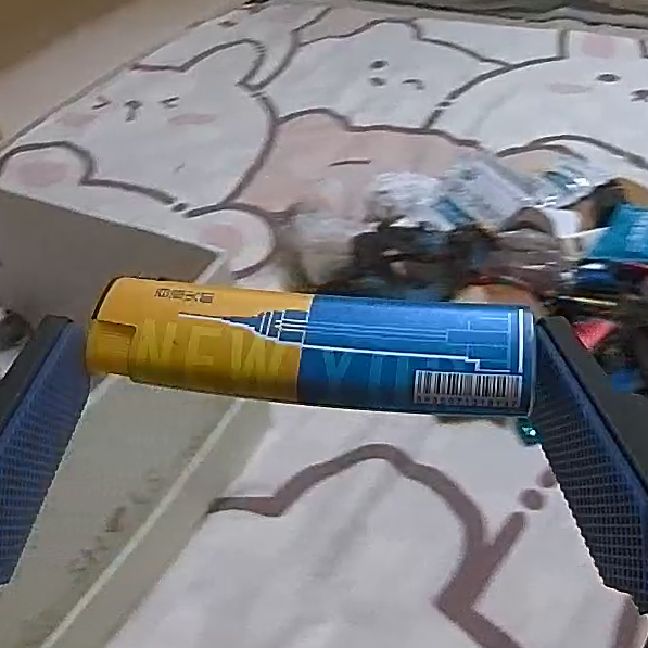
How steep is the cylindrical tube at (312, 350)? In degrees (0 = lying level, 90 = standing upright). 5 degrees
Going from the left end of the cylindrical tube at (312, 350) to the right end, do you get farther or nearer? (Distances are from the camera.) nearer
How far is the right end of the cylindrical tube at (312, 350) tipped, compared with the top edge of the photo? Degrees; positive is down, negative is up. 6
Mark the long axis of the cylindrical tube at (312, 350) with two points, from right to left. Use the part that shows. (535, 366) and (90, 320)
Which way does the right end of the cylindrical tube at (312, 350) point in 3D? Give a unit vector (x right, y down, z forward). [0.98, 0.09, -0.18]
